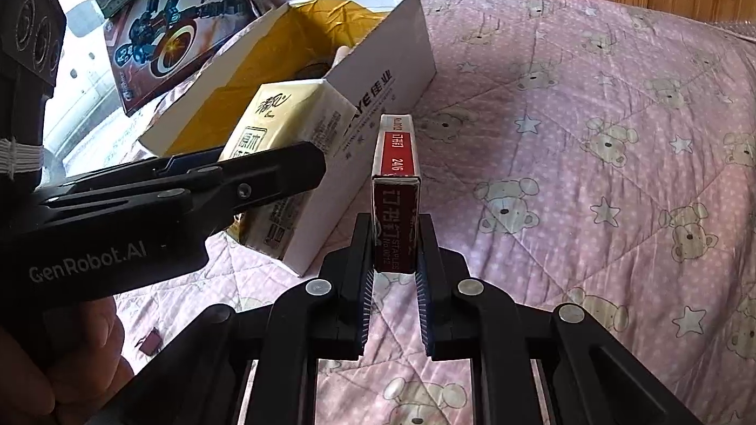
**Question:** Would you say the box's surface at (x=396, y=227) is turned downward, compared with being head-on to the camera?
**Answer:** Yes

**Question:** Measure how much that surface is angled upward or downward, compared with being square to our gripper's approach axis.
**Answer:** 8° down

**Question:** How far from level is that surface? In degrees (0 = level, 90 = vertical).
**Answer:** 68°

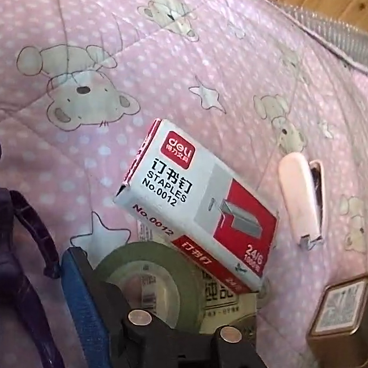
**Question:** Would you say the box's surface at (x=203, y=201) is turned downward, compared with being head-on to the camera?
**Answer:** No

